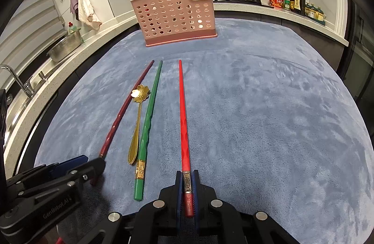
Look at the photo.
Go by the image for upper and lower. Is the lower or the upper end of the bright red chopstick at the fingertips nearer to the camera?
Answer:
lower
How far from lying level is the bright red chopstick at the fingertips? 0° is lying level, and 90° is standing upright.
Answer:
1 degree
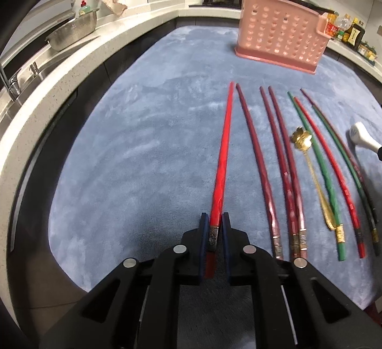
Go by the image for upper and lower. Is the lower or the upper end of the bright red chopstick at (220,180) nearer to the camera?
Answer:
lower
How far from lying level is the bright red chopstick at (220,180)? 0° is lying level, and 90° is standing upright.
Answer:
2 degrees
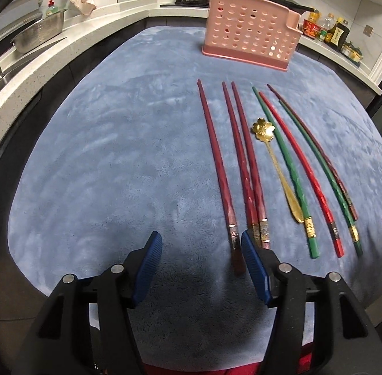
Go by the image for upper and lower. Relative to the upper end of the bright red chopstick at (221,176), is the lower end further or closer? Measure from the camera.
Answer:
closer
